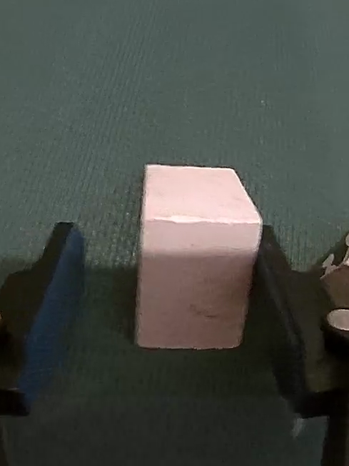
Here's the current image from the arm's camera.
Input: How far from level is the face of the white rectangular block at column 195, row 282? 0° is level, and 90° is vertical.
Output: 45°.
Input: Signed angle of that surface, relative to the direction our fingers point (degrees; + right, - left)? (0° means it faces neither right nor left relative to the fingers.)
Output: 0
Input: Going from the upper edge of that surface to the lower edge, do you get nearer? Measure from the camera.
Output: No.
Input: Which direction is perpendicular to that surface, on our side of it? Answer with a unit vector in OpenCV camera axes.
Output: (0.05, 0.43, -0.90)
